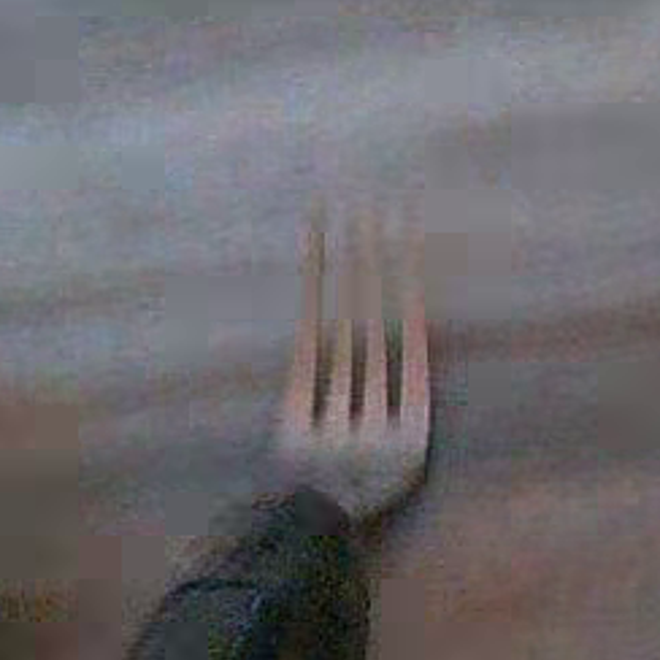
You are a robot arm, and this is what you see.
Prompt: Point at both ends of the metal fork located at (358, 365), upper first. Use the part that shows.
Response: (376, 205) and (341, 522)

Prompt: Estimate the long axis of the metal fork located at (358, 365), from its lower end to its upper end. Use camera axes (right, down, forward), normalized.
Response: (0.09, -0.58, 0.81)

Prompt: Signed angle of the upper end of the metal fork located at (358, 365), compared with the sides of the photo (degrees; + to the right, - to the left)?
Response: 6

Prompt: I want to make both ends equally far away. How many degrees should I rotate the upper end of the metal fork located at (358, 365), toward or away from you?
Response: Turn it toward me by 54 degrees.

